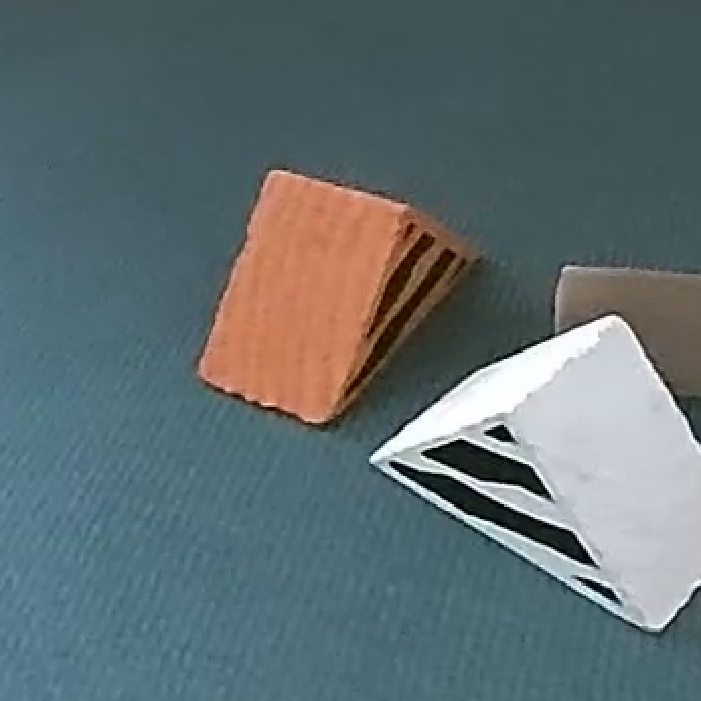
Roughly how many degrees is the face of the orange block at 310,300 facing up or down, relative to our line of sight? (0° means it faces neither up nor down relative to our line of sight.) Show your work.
Normal (right, down, forward): x=-0.40, y=-0.12, z=-0.91
Result: 10° up
